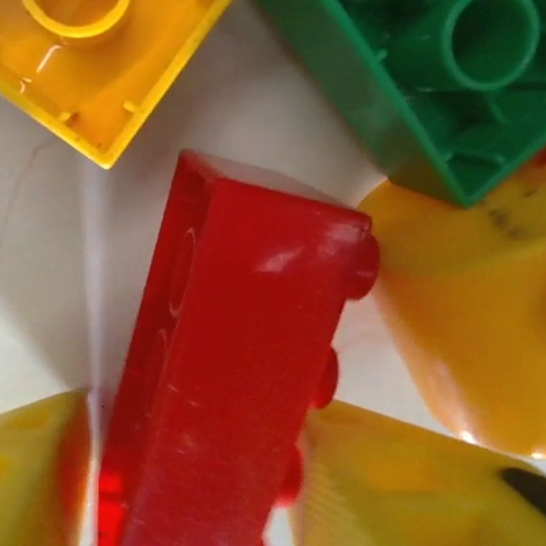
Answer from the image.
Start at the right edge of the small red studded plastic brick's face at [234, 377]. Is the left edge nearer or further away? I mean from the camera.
Nearer
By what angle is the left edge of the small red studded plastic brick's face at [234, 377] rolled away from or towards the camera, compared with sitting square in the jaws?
Towards by 3 degrees
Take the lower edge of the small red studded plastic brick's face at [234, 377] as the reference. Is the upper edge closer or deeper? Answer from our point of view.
Closer
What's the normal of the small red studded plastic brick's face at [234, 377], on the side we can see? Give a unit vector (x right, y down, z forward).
[0.21, 0.31, -0.93]
